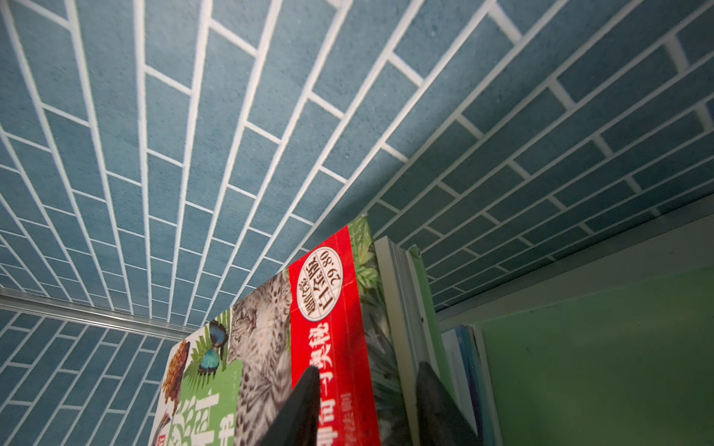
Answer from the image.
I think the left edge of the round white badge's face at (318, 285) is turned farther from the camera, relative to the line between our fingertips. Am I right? yes
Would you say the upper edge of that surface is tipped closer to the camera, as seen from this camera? no
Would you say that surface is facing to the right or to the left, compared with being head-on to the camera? to the left
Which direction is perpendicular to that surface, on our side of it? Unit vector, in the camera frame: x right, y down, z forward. [-0.71, -0.35, -0.61]
